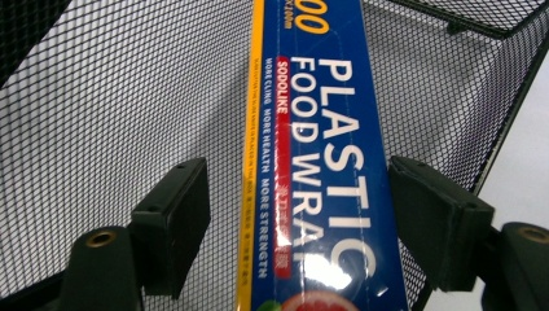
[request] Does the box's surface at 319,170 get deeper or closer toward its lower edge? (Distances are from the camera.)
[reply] closer
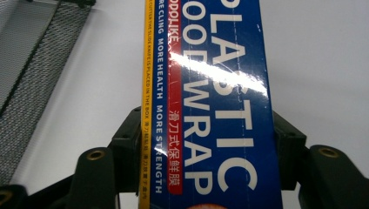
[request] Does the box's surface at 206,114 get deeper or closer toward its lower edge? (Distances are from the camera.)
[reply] closer
